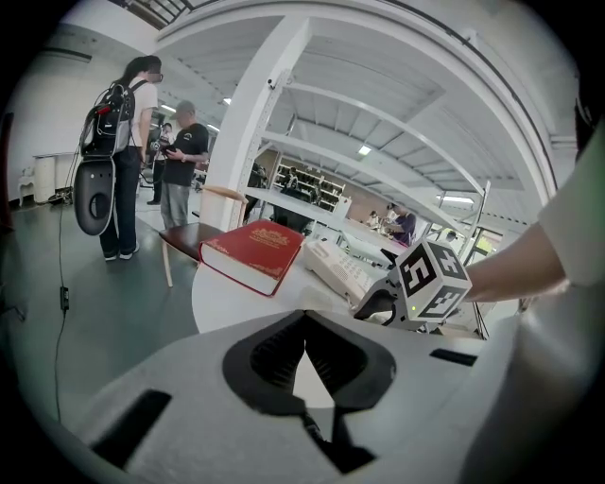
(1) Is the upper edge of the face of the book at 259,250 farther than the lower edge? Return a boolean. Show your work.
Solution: Normal (right, down, forward): (0.32, -0.88, -0.34)
Result: True
